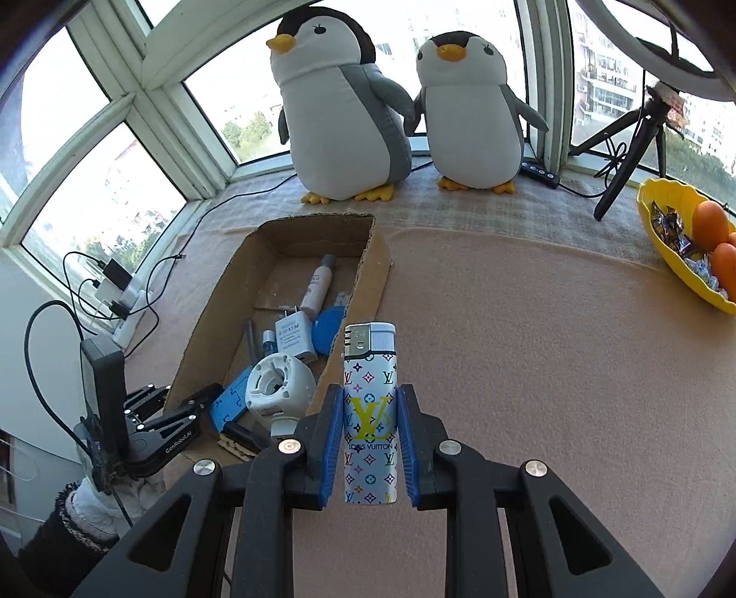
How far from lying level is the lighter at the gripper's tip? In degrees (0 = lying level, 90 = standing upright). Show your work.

Ends: upper (371, 322); lower (369, 504)
Axis, lower to upper (right, down, forward): x=0.01, y=-0.97, z=0.26
Up: x=-0.28, y=-0.54, z=-0.79
Result: 19°.

